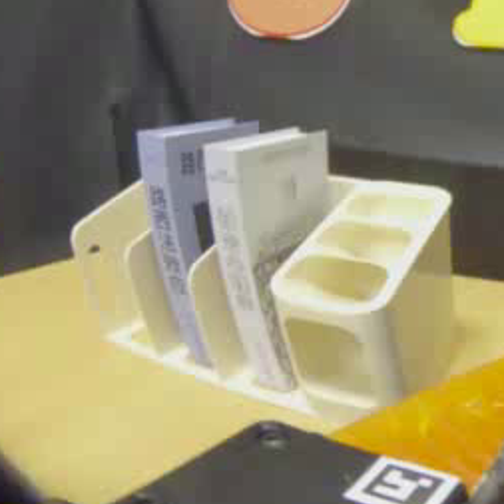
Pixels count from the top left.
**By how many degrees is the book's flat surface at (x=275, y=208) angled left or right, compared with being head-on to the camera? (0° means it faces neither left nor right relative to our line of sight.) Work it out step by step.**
Normal (right, down, forward): x=0.87, y=0.09, z=-0.49
Result: right by 62 degrees

